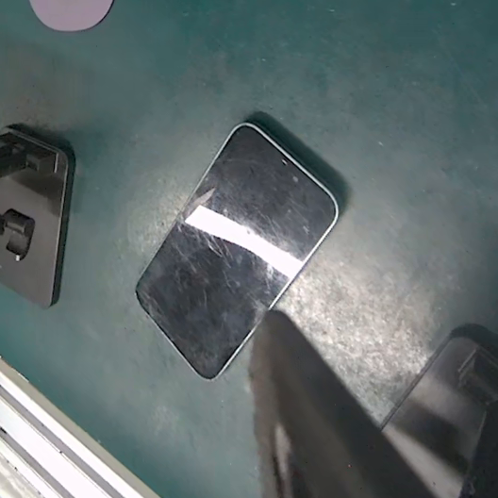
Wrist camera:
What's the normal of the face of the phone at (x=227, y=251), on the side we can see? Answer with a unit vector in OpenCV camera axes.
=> [-0.42, 0.30, -0.86]
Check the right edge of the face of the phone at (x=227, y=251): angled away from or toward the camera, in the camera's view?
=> toward
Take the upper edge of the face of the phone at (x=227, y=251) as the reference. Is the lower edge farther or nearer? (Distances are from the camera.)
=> farther
